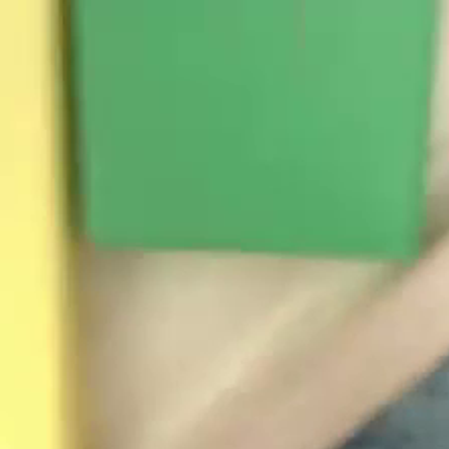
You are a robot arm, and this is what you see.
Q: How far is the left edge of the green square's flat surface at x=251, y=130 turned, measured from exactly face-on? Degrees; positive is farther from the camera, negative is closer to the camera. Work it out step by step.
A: Normal (right, down, forward): (-0.09, 0.12, -0.99)
Result: 3
